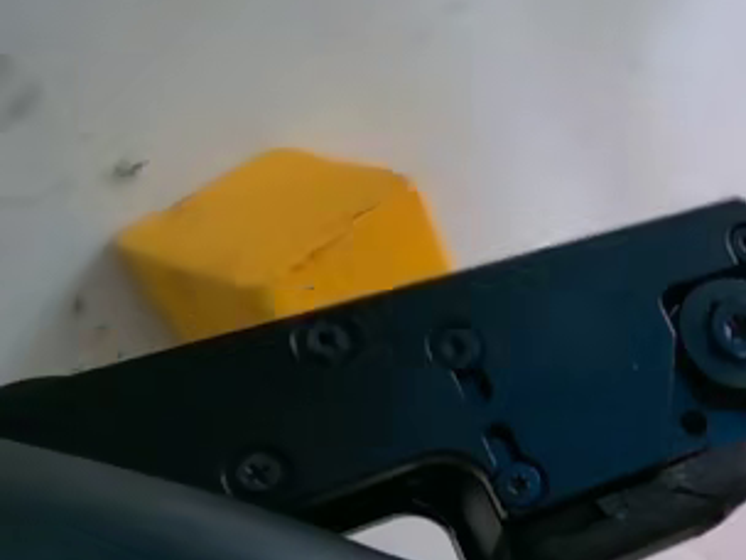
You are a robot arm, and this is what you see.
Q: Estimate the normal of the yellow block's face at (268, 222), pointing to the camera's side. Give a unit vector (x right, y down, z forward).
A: x=-0.33, y=-0.79, z=-0.51
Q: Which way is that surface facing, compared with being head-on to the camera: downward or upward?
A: up
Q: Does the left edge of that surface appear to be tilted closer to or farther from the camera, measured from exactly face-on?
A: farther
